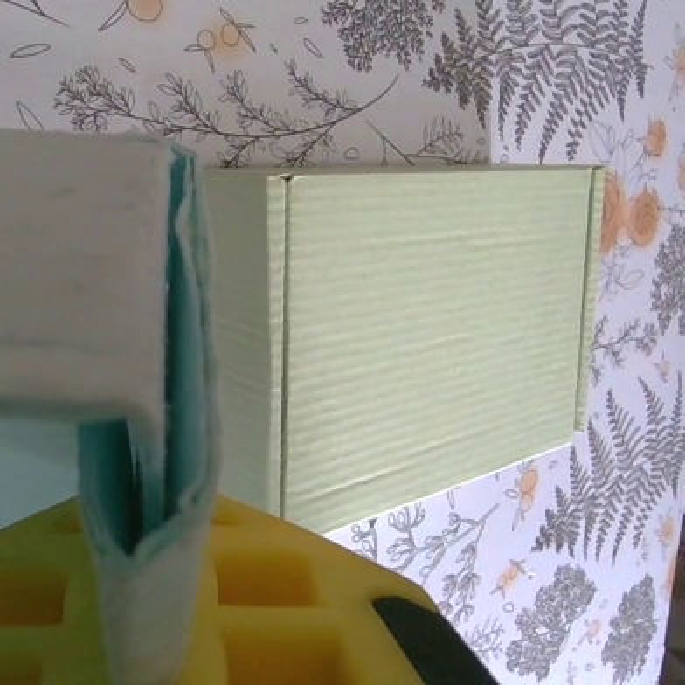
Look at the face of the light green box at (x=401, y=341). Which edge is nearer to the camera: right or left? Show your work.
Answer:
Normal (right, down, forward): (0.72, 0.20, -0.67)
Result: the left edge
